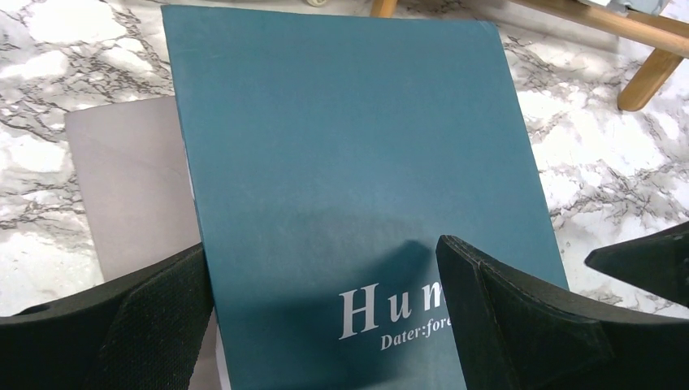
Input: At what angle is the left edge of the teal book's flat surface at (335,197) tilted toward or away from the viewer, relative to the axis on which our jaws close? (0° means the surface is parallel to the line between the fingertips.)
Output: Toward by 19 degrees
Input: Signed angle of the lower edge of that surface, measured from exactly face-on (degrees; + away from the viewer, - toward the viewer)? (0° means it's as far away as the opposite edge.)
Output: -8
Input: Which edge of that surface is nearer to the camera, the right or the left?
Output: Left
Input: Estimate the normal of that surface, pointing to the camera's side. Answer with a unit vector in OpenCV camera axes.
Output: (0.34, -0.14, -0.93)
